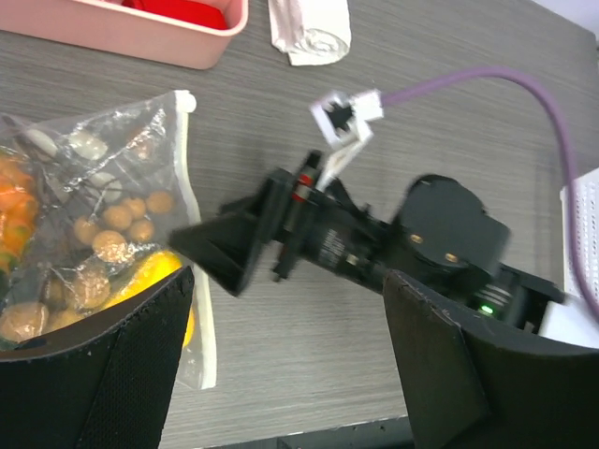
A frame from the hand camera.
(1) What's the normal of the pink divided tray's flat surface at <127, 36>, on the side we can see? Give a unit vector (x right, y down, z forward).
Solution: (-0.02, 1.00, -0.04)
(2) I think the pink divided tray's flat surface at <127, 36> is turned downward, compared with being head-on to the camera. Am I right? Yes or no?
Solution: Yes
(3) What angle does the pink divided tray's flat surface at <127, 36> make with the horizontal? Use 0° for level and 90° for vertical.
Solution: 84°
